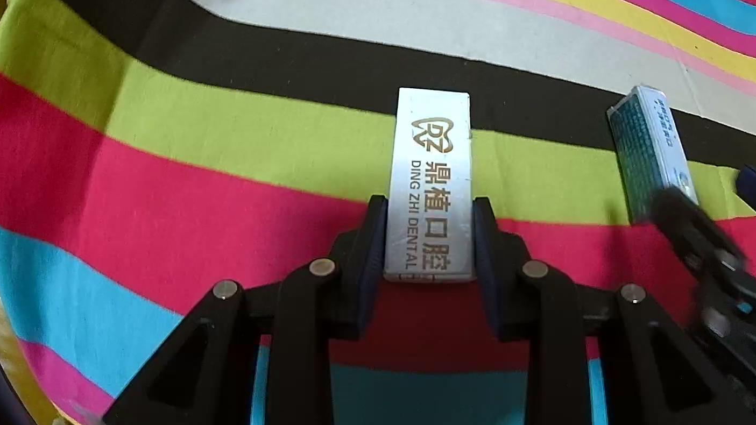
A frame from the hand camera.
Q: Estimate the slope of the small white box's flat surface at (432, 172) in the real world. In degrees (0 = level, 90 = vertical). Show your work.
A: Normal (right, down, forward): [-0.08, -0.30, -0.95]
Up: [0.04, -0.24, -0.97]
Result: 8°
